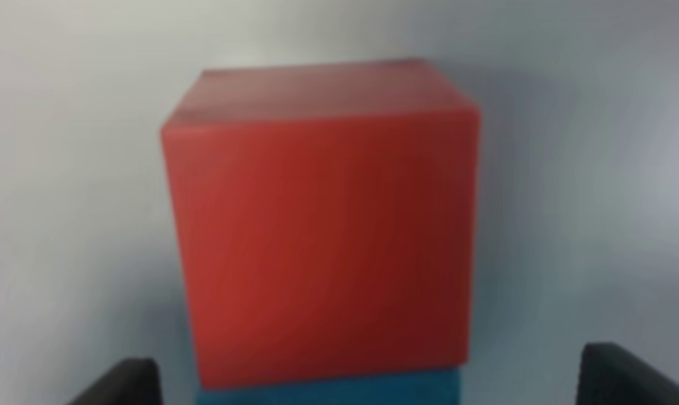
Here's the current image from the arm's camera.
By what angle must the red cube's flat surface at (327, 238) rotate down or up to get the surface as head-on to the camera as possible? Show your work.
Normal (right, down, forward): [0.11, 0.34, -0.93]
Result: turn it 23° up
